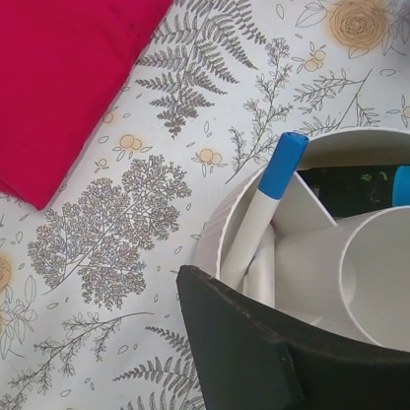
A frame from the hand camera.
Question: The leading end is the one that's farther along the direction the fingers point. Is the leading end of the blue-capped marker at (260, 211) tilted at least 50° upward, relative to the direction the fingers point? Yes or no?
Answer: yes

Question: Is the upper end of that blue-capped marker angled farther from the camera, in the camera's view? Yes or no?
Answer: no

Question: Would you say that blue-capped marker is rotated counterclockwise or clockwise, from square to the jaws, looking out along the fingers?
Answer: clockwise

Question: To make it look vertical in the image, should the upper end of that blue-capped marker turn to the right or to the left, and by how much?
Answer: turn it to the left by 26°

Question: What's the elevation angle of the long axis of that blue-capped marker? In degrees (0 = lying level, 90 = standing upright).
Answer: 36°

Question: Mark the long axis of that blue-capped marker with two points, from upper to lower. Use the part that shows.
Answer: (298, 133) and (224, 283)

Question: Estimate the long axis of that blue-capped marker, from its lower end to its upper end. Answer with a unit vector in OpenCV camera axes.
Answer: x=0.33, y=-0.86, z=-0.39

